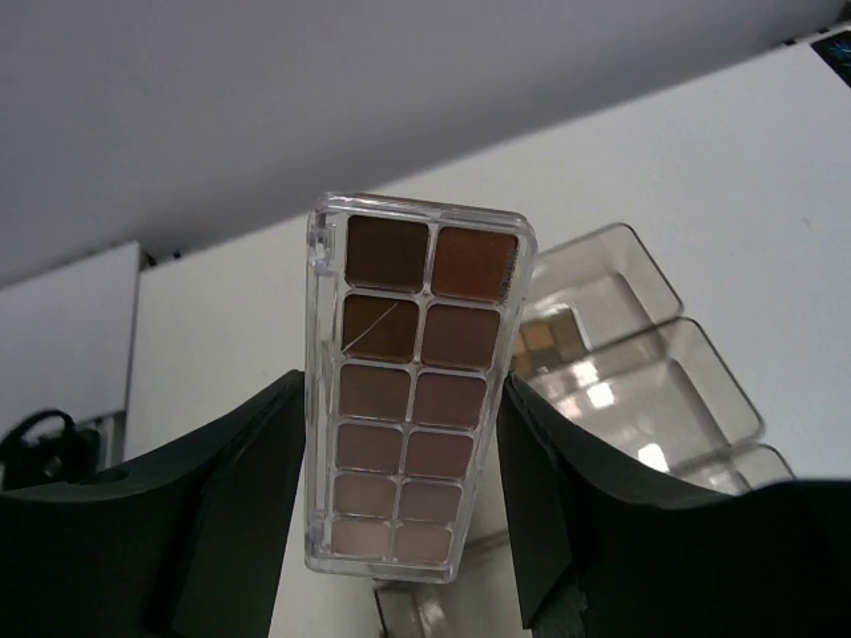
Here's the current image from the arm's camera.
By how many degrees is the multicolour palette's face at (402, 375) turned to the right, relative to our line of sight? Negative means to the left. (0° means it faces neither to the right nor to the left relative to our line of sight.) -3
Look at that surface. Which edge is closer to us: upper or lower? upper
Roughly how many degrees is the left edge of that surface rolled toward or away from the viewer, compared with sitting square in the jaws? 0°
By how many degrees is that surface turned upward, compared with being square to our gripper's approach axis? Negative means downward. 27
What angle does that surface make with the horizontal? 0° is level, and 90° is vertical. 51°
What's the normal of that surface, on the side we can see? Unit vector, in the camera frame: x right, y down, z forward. x=0.00, y=0.38, z=-0.92
